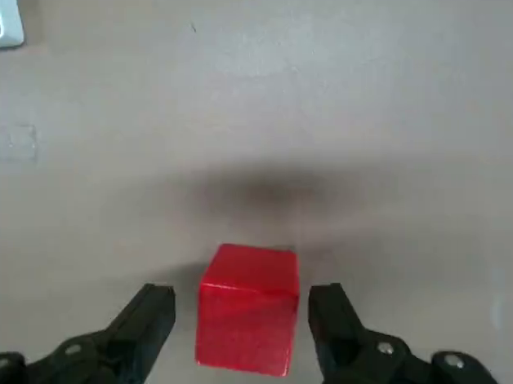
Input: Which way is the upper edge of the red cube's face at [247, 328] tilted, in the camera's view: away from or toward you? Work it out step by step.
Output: Normal (right, down, forward): (-0.08, 0.18, -0.98)
Result: Toward.
